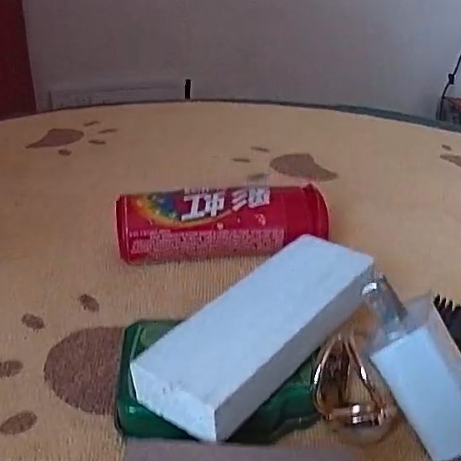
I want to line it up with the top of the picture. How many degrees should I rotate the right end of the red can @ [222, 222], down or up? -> Turn it down by 8°
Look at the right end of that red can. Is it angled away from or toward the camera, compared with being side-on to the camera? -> Away from the camera
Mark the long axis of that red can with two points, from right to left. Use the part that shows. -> [328, 210] and [117, 239]
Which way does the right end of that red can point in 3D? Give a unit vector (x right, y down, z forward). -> (0.97, -0.14, 0.19)
